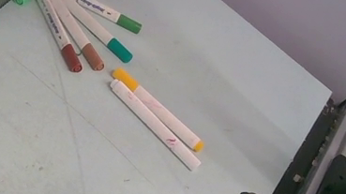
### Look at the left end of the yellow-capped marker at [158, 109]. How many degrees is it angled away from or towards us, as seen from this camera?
7 degrees away from us

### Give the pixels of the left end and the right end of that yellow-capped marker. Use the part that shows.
[115, 68] and [201, 150]

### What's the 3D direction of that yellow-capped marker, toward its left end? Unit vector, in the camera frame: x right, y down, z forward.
(-0.73, -0.68, 0.12)

